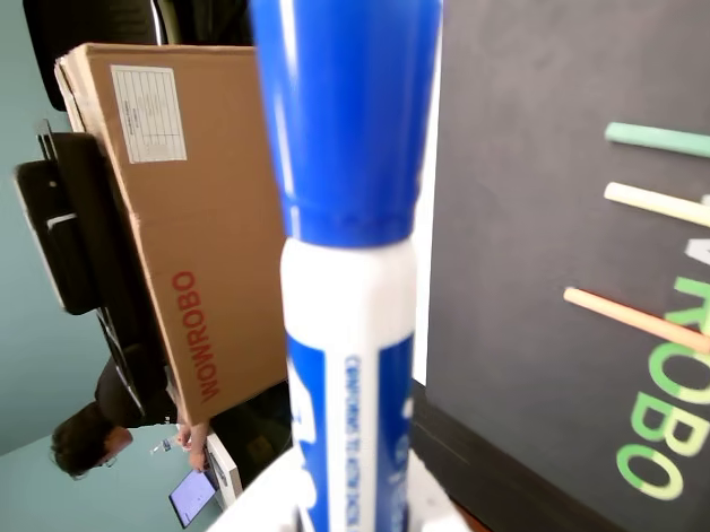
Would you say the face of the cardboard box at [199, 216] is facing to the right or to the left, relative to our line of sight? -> right
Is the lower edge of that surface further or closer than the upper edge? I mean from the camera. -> further
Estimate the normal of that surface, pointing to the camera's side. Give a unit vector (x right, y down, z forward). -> x=0.59, y=0.31, z=-0.74
